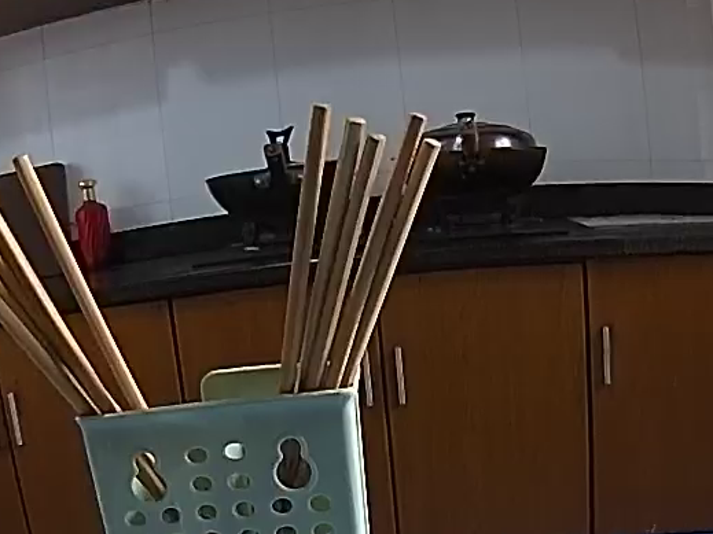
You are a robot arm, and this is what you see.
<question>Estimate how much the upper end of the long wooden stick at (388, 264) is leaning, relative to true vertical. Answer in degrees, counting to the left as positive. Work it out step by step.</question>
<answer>Ends: upper (434, 141); lower (343, 388)
Axis, lower to upper (right, down, forward): (0.29, -0.87, -0.40)
Up: (-0.09, -0.99, -0.07)
Result: -24</answer>
